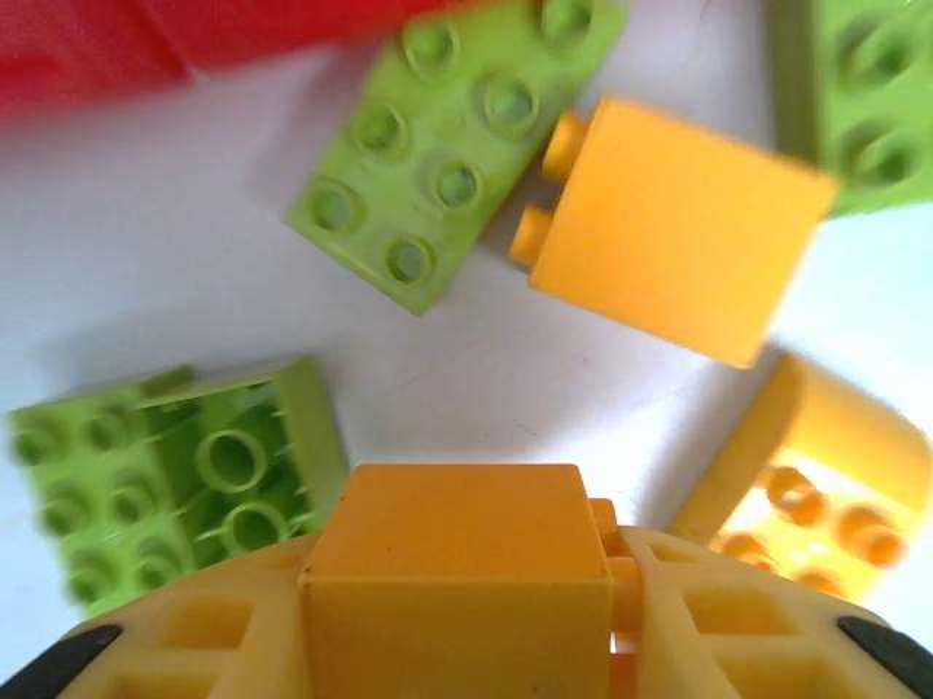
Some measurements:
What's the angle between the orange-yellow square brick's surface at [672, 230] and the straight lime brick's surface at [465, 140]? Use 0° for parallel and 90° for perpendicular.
1 degree
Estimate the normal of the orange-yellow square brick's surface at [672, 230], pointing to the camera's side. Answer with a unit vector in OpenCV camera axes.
(-0.08, 0.20, -0.98)
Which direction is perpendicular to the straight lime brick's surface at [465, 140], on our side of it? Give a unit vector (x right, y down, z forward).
(-0.08, 0.22, -0.97)
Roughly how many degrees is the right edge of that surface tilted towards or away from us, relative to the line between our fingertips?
towards us by 4 degrees
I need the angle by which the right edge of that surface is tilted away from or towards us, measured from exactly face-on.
towards us by 5 degrees
